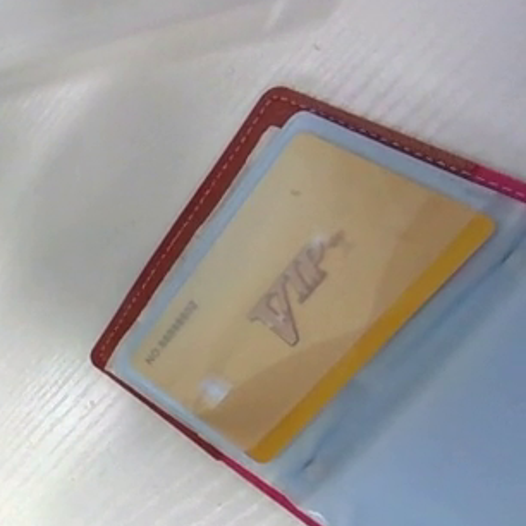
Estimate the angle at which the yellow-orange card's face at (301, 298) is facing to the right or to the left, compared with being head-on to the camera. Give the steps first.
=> Normal (right, down, forward): (-0.28, -0.03, -0.96)
Result: Left by 14 degrees
